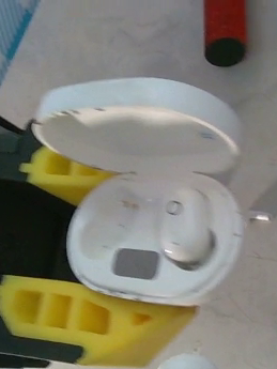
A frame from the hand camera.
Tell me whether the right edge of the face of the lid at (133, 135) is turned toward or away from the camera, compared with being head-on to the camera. toward
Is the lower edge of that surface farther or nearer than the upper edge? farther
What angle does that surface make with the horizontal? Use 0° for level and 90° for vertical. 89 deg
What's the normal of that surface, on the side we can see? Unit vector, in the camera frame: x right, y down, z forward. (-0.20, 0.93, -0.32)
